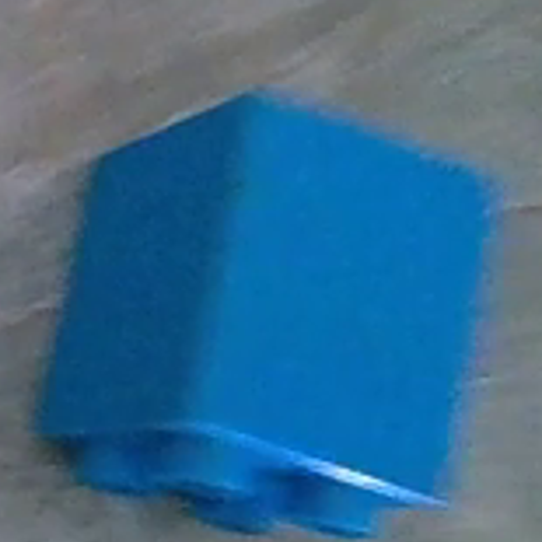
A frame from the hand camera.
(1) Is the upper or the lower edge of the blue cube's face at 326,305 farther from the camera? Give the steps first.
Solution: Normal (right, down, forward): x=0.61, y=-0.16, z=-0.78
Result: The upper edge.
